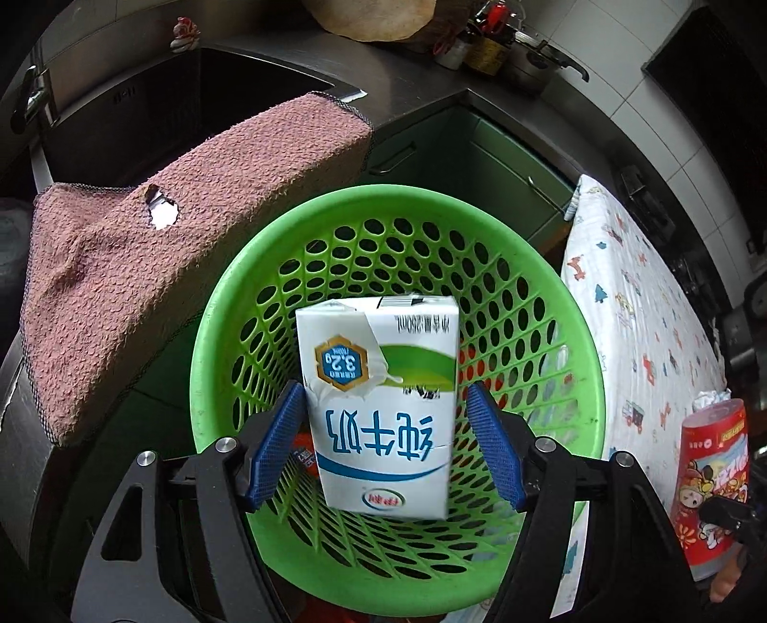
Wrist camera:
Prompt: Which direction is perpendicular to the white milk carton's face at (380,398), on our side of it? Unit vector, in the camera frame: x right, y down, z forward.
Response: [-0.21, 0.10, -0.97]

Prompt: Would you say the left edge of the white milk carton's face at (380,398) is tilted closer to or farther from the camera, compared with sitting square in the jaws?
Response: Farther

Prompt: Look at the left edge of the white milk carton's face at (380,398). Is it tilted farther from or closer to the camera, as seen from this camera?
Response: Farther

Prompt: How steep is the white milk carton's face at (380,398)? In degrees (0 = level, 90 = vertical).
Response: 43 degrees

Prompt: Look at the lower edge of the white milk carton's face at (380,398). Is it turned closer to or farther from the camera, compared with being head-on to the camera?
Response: Farther

